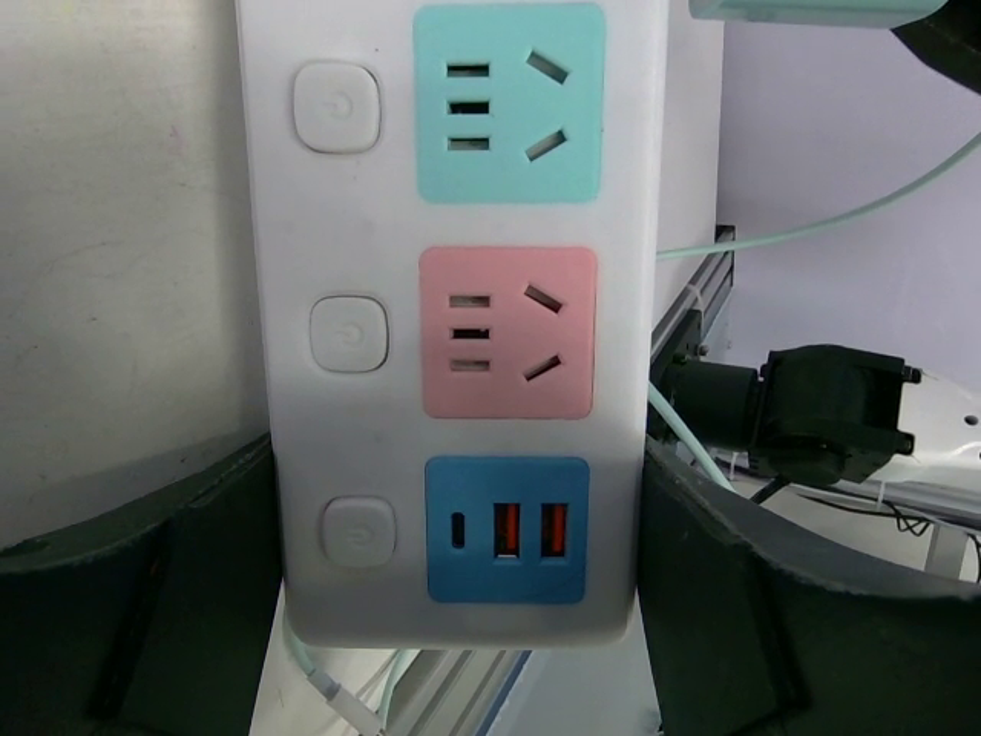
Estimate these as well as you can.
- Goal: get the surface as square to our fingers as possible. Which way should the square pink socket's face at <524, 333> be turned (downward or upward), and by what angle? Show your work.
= Normal (right, down, forward): [-0.01, 0.20, -0.98]
Fingers: [0.01, -0.77, 0.64]
Result: turn it downward by 38°
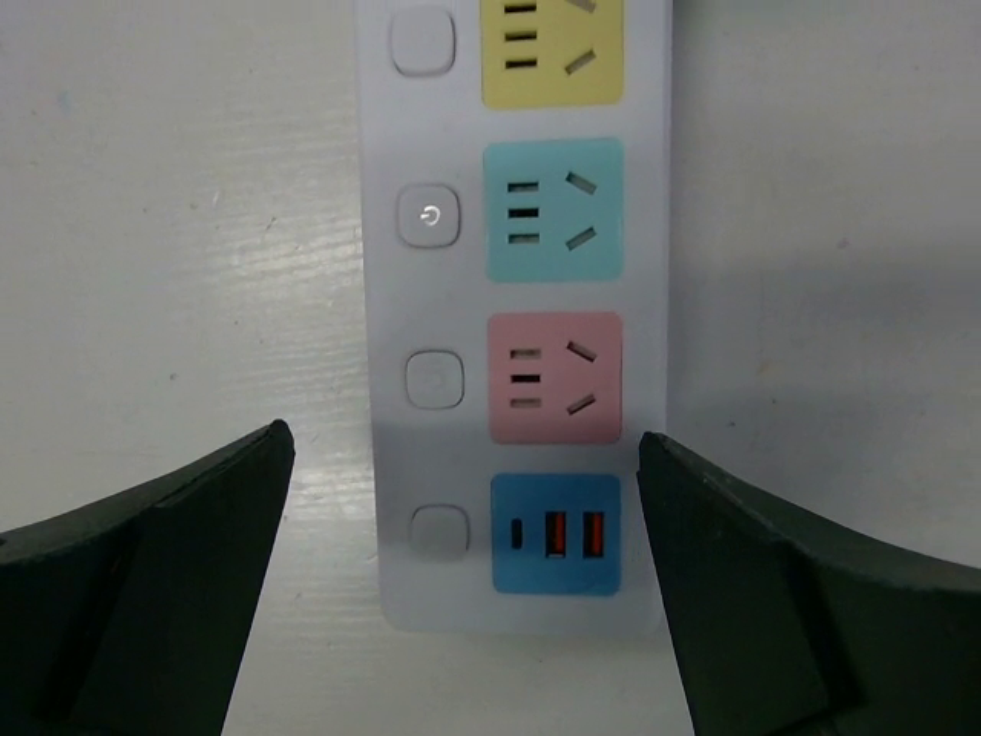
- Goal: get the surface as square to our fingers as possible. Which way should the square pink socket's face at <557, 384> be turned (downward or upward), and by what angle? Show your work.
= Normal (right, down, forward): [-0.10, 0.14, -0.99]
Fingers: [0.01, -0.77, 0.64]
Result: turn it downward by 42°
